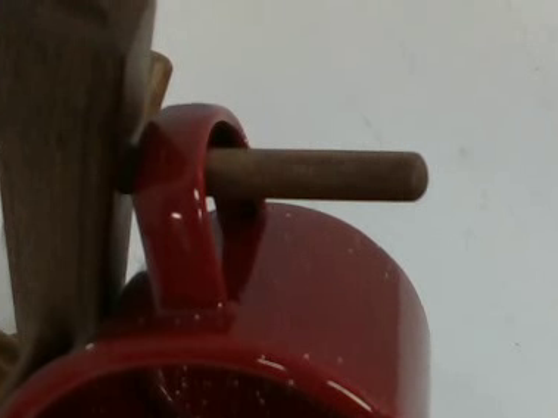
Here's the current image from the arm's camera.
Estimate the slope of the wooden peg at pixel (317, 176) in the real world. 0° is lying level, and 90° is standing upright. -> 31°
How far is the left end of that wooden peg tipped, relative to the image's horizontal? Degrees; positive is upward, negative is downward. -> 1
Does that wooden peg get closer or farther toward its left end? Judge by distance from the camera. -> farther
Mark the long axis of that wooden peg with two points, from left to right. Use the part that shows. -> (206, 173) and (428, 178)
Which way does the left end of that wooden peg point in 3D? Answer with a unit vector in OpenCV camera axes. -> [-0.93, -0.02, 0.37]
